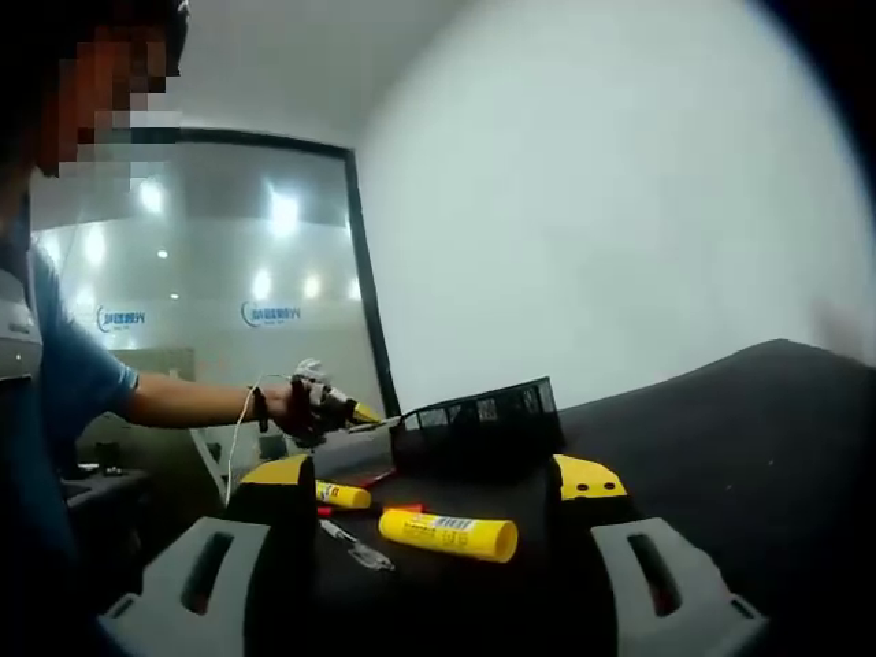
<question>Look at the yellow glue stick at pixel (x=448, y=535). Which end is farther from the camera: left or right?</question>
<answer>Left</answer>
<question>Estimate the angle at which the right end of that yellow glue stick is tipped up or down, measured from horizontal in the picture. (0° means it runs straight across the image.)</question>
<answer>Down by 8°</answer>
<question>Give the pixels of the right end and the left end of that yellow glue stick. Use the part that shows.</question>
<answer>(x=517, y=541) and (x=379, y=522)</answer>
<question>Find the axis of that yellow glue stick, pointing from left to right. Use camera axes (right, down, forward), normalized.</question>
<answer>[0.74, -0.34, -0.58]</answer>
